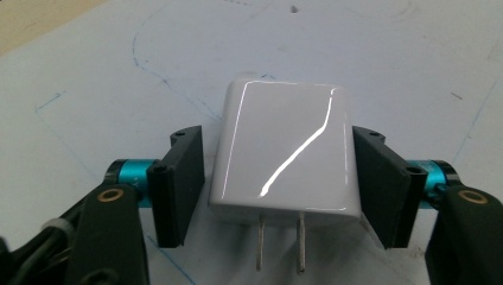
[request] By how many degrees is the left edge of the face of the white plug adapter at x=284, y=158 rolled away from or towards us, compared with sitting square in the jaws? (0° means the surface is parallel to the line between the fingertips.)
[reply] towards us by 1°
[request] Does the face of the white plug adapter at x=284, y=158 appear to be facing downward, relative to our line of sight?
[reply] no
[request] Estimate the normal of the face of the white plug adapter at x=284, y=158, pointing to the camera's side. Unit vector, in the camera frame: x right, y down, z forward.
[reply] (0.01, -0.43, -0.90)
